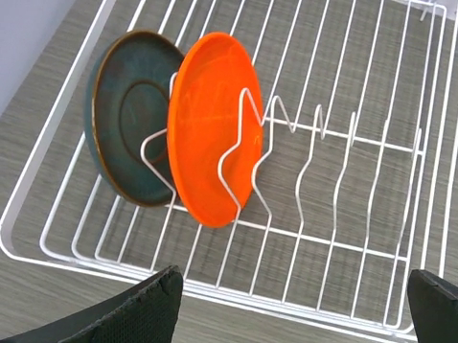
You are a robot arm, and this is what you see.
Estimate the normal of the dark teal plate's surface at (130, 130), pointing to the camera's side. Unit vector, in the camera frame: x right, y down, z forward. x=0.85, y=0.00, z=-0.53
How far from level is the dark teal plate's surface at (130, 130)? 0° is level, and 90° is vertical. 69 degrees.
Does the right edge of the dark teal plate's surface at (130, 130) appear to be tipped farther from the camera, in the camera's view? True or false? True.
